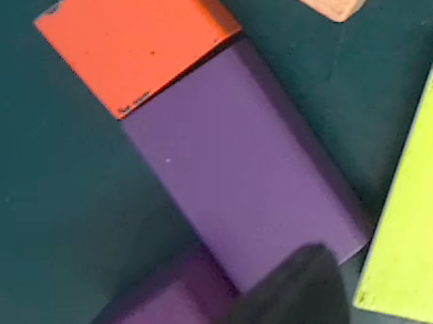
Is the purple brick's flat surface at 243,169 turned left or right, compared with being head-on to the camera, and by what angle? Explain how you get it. Normal (right, down, forward): [-0.28, 0.29, -0.92]
Result: 16° left
